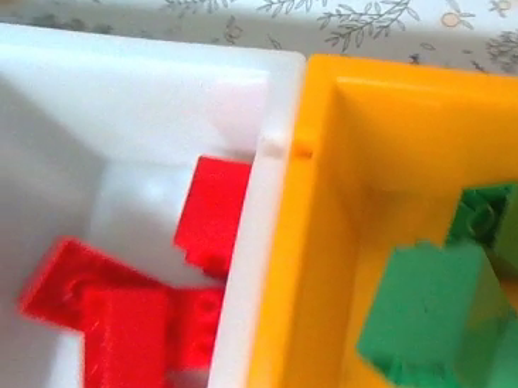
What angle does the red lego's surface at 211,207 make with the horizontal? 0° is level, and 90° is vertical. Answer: 2 deg.
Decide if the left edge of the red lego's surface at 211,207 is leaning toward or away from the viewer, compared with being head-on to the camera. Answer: Away.
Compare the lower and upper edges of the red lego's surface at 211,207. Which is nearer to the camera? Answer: Lower.
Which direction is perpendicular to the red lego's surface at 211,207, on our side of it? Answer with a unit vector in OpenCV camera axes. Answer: [-0.33, -0.39, -0.86]
